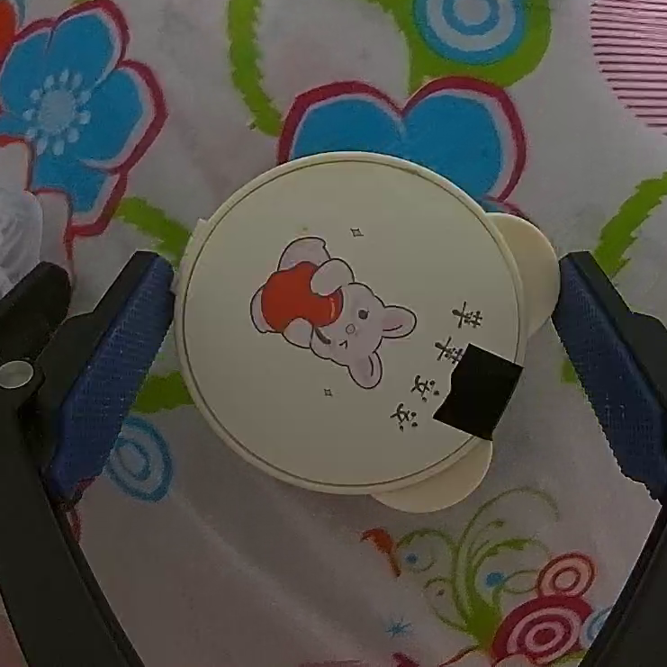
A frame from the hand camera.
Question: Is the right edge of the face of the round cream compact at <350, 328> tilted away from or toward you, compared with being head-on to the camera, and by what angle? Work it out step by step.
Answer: Normal (right, down, forward): x=-0.09, y=0.08, z=-0.99
Result: 3° toward.

